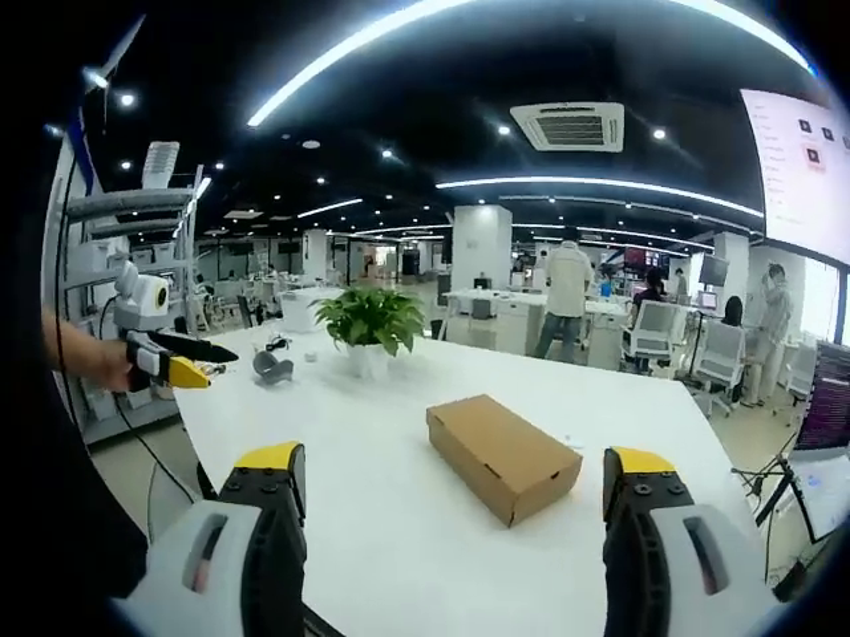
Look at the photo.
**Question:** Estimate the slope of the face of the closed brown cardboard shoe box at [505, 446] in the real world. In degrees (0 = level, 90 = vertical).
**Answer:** 0°

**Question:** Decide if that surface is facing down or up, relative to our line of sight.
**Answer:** Up

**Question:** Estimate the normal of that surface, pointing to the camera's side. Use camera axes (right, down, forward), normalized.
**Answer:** [0.02, -0.98, -0.19]

